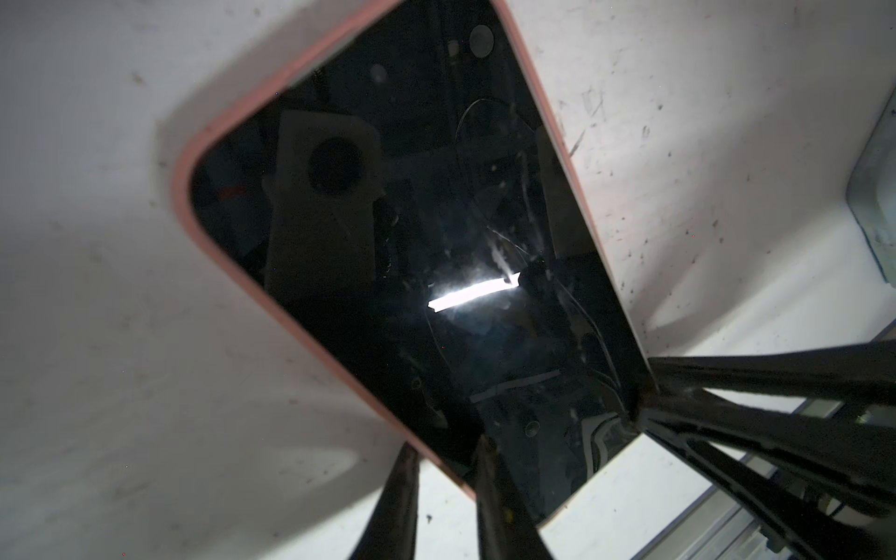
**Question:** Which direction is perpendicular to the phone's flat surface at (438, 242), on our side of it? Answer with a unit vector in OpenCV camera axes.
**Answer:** [0.33, 0.26, -0.91]

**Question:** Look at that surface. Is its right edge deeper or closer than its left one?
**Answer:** deeper

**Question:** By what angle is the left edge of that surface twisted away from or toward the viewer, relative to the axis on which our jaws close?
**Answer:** toward the viewer by 18 degrees

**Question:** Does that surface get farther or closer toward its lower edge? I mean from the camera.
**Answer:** farther

